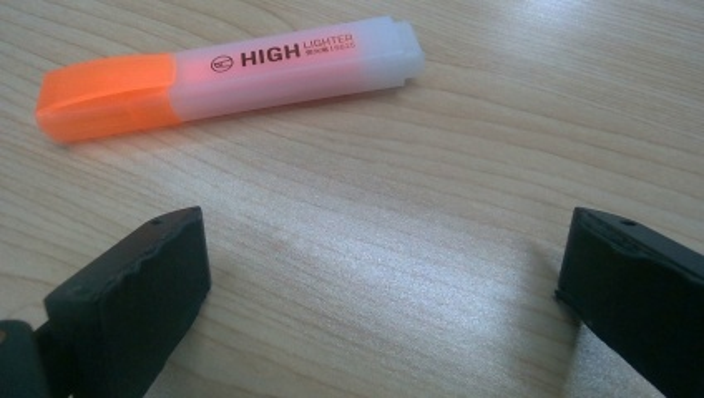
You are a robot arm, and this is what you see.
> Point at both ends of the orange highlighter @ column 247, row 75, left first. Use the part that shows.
column 32, row 111 and column 423, row 46
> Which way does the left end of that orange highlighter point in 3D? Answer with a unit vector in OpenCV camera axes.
x=-0.98, y=0.20, z=-0.09
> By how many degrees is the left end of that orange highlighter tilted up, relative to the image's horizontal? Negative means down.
-9
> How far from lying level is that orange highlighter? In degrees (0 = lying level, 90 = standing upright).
0 degrees
